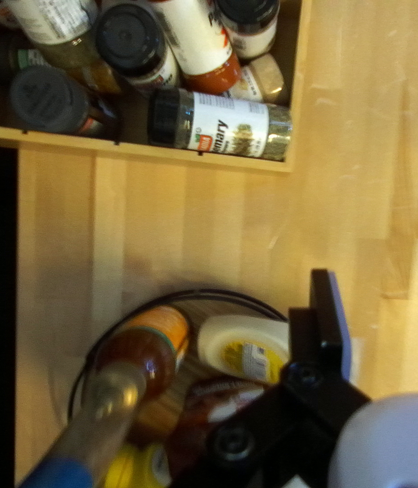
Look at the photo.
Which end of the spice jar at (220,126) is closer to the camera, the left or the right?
left
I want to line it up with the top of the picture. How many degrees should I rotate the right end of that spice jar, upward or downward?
turn it 9° up
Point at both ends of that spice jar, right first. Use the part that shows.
(290,137) and (148,114)
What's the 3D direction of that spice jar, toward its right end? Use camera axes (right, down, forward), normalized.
[0.98, 0.08, 0.20]
